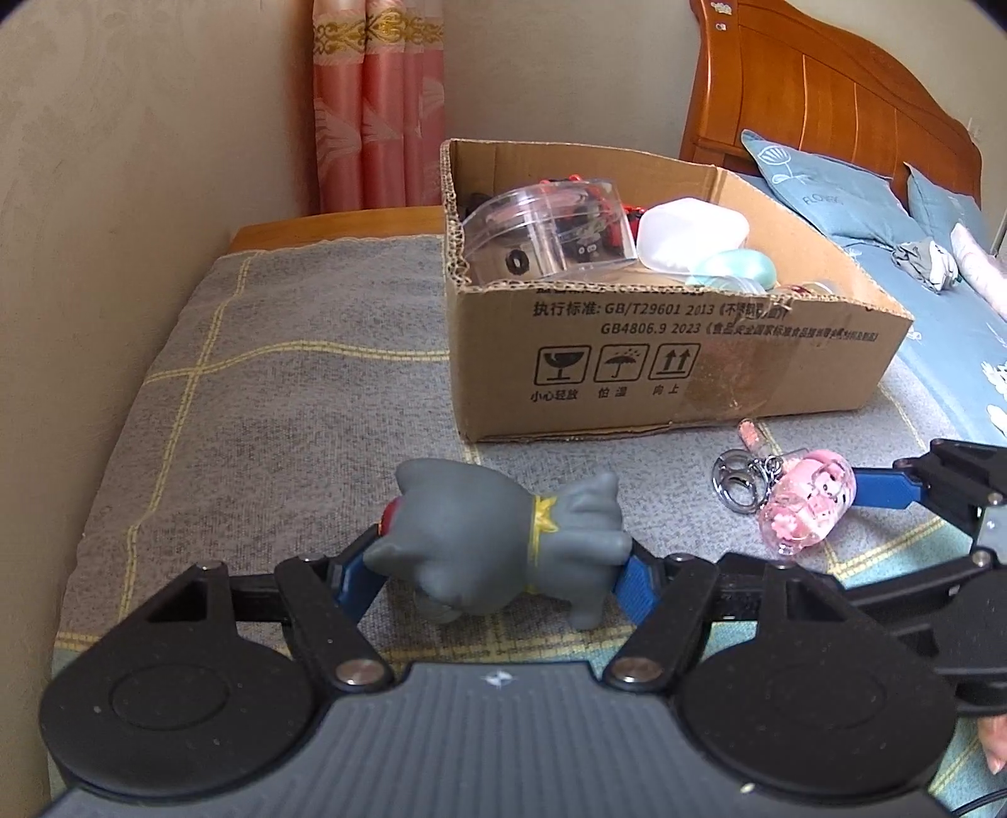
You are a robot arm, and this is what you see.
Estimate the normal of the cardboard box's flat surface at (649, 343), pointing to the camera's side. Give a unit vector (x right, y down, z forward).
x=0.15, y=0.71, z=-0.69

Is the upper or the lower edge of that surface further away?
lower

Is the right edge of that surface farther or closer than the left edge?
farther

